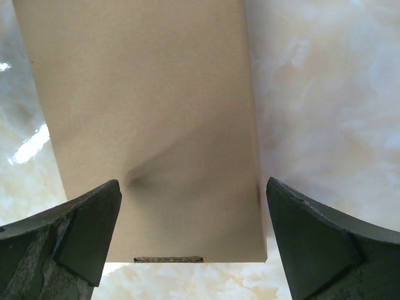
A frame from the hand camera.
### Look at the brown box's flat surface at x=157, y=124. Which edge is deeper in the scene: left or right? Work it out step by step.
Normal (right, down, forward): x=-0.20, y=0.24, z=-0.95
Result: the left edge

